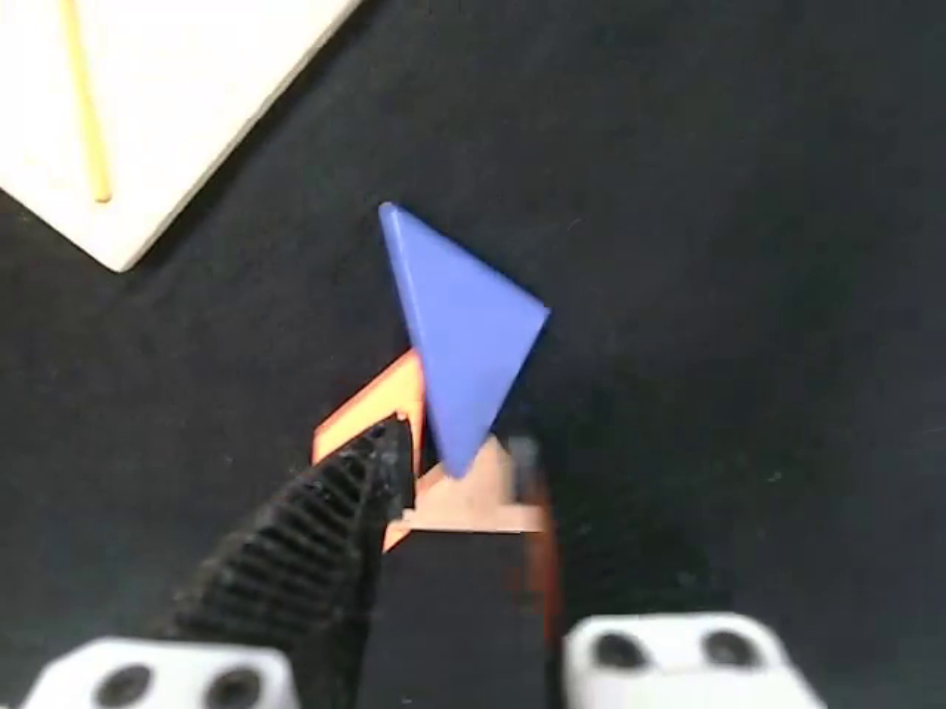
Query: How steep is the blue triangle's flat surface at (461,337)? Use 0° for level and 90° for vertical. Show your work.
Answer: Normal (right, down, forward): [0.38, 0.13, -0.92]
Up: [0.16, 0.29, -0.94]
Result: 15°
